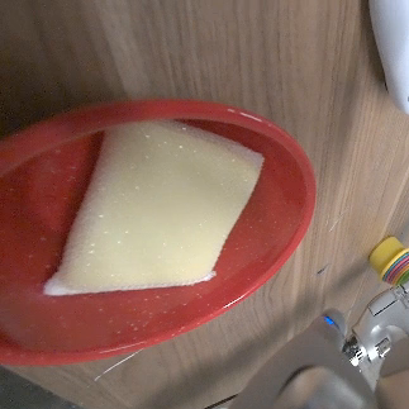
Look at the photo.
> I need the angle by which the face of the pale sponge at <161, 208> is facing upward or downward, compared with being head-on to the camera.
down by 33 degrees
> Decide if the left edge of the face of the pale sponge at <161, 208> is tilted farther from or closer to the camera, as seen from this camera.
closer
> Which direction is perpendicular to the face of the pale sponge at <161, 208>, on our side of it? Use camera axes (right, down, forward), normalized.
[0.29, 0.52, -0.80]
